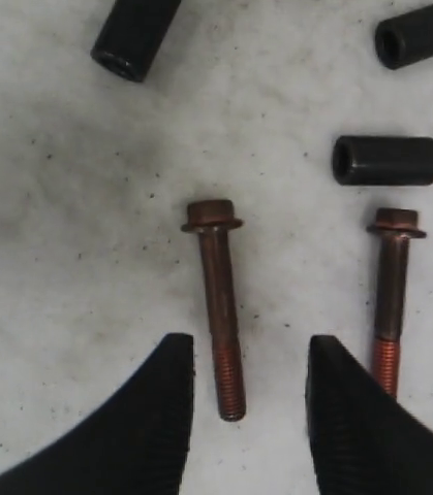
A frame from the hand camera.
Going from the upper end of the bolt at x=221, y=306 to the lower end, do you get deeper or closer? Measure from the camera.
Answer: deeper
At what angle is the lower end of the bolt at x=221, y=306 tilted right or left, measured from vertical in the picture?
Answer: right by 6°
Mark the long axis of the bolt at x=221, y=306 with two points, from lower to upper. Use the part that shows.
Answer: x=232, y=421 and x=210, y=200
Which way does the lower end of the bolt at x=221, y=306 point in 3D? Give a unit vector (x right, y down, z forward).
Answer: [0.10, 0.98, 0.15]
